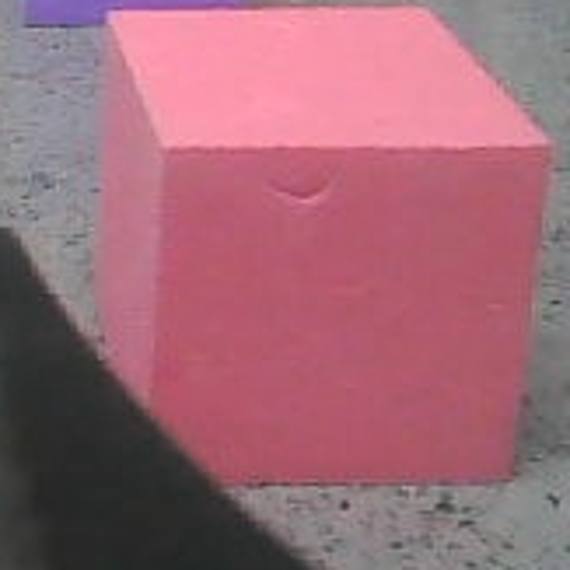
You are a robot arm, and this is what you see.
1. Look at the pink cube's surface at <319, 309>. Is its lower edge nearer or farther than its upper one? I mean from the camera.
Farther.
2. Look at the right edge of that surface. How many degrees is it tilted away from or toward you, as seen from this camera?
Away by 12°.
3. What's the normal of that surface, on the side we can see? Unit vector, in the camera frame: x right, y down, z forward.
x=0.16, y=0.50, z=-0.85
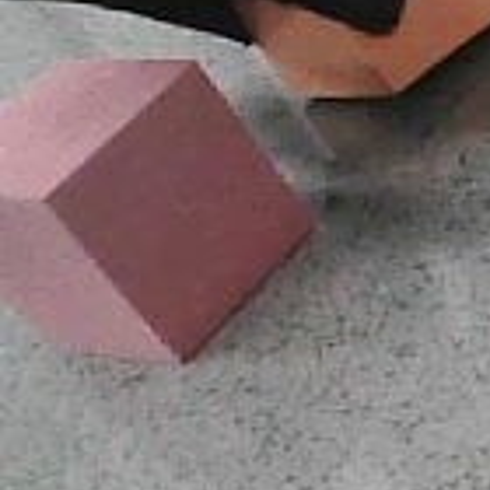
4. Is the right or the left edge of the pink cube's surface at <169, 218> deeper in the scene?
Right.
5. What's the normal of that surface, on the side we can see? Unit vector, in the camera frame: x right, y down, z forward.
x=0.58, y=0.09, z=-0.81
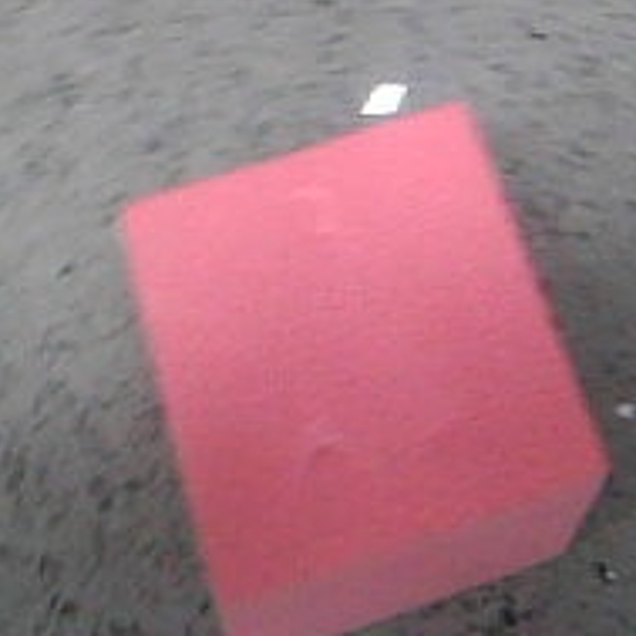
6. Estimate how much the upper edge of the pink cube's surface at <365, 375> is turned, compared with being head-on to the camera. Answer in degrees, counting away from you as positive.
15
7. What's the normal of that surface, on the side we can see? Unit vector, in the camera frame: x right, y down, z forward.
x=-0.02, y=-0.28, z=-0.96
